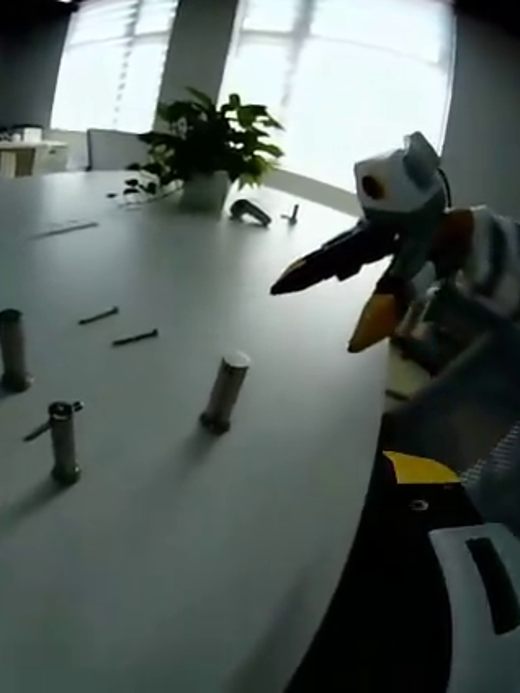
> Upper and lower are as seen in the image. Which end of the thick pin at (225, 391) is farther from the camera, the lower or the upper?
The lower end.
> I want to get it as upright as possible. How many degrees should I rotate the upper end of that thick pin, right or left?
0 deg.
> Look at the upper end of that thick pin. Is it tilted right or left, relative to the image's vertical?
Right.
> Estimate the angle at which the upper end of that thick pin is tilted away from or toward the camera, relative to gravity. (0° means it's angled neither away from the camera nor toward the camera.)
Toward the camera by 1 deg.
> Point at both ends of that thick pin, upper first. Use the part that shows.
(239, 352) and (211, 431)
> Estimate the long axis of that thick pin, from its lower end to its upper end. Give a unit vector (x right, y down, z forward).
(0.29, -0.80, -0.52)
